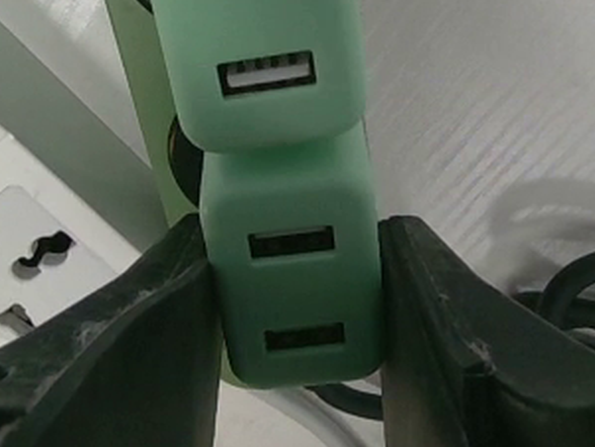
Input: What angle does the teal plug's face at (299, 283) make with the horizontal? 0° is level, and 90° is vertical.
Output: 4 degrees
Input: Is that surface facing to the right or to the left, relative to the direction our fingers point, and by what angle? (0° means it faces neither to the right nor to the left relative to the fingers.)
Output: 2 degrees right
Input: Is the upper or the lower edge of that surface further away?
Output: lower
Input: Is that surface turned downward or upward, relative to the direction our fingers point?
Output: up
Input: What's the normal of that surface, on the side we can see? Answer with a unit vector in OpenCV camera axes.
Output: (0.02, 0.52, -0.86)
